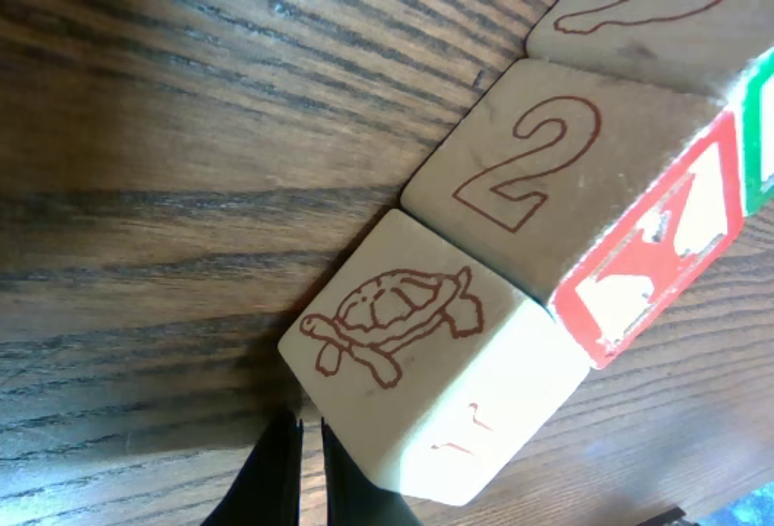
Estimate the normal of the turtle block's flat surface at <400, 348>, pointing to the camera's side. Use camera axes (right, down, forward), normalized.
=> [-0.47, -0.40, -0.79]
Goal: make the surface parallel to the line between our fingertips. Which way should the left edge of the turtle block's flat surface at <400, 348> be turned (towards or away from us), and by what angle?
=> turn it towards us by 37°
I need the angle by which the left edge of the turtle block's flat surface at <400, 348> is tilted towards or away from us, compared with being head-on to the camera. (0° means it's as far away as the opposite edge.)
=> away from us by 27°
